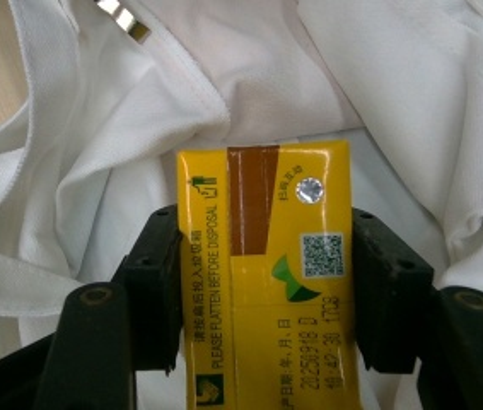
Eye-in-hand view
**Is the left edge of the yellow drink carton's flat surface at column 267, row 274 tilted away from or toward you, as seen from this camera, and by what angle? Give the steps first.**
Normal (right, down, forward): [0.07, -0.02, -1.00]
Result: toward by 8°

